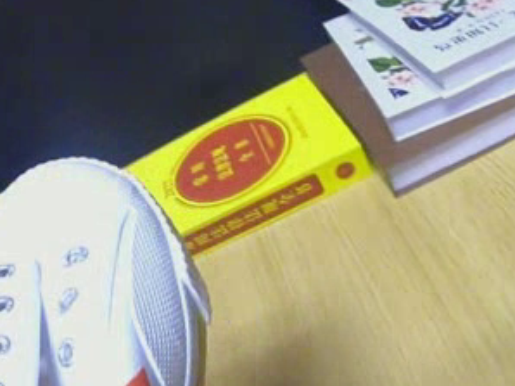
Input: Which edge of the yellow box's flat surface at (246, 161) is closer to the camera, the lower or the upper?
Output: Lower.
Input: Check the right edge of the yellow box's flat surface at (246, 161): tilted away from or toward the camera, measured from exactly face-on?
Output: Toward.
